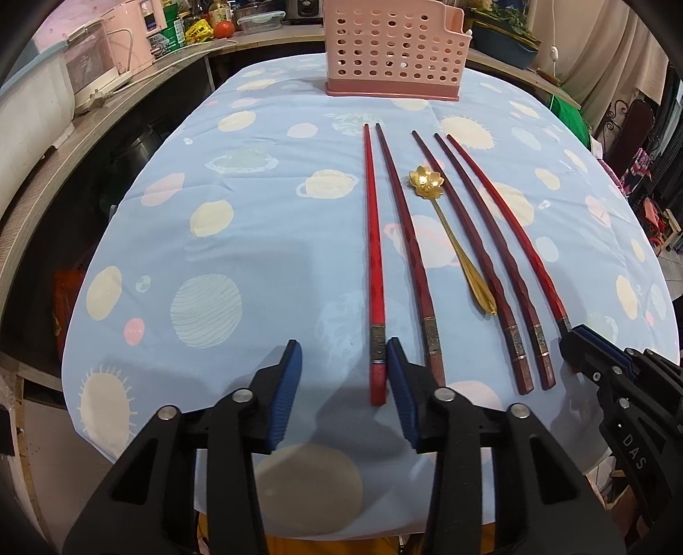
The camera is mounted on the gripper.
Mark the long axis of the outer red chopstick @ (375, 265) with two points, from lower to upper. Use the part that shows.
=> (377, 406) and (365, 124)
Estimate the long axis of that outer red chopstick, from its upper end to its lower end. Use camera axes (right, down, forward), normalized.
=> (-0.03, 0.88, -0.48)
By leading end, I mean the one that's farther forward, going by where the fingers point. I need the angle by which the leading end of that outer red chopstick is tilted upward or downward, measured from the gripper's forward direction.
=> 46° up
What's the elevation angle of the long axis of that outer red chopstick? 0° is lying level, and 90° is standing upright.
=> 0°
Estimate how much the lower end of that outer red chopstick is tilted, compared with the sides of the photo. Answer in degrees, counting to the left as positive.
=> -2
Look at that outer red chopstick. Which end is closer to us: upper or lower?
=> lower
